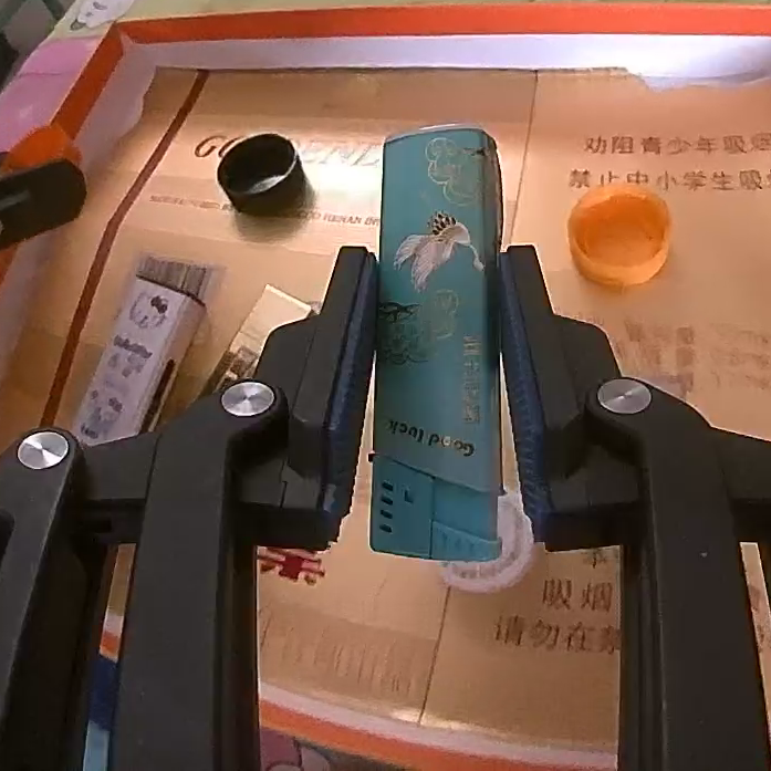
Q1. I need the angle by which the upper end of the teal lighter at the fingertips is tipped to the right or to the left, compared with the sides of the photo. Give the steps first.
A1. Ends: upper (439, 126); lower (437, 560)
Result: 0 degrees

